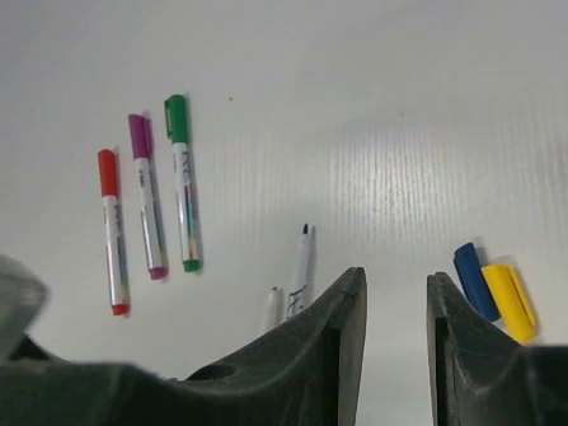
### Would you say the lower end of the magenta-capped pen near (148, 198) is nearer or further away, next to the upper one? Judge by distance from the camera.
Nearer

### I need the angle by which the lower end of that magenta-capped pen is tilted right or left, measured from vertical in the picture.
7° right

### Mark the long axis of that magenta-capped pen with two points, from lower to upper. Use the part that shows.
(157, 279) and (138, 114)

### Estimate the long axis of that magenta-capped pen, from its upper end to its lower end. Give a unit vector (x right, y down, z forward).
[0.18, 0.93, -0.33]

